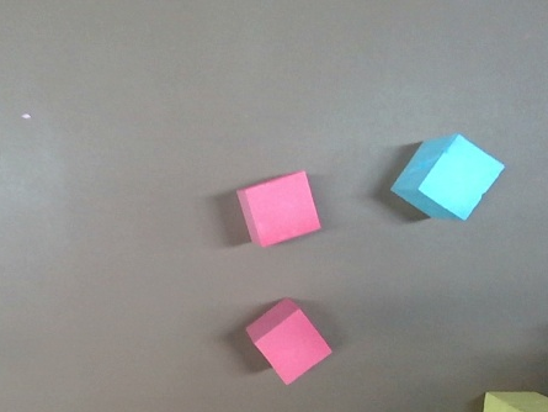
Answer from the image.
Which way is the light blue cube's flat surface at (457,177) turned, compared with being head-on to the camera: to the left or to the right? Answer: right
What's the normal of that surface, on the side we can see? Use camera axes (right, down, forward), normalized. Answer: (0.23, 0.03, -0.97)
